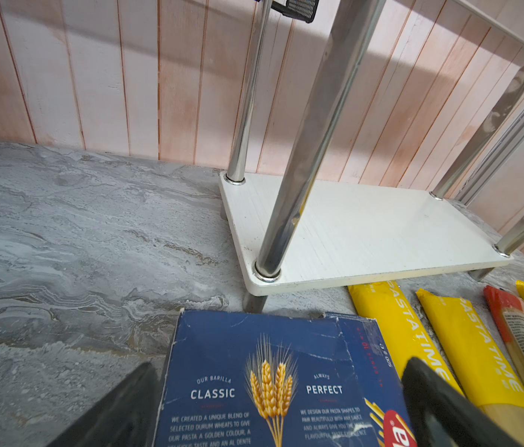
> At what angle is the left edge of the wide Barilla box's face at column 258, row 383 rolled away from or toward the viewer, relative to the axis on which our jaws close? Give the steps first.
Normal (right, down, forward): x=0.22, y=-0.77, z=-0.60
Line between the fingertips: x=1.00, y=-0.01, z=-0.08
Result: 15 deg toward
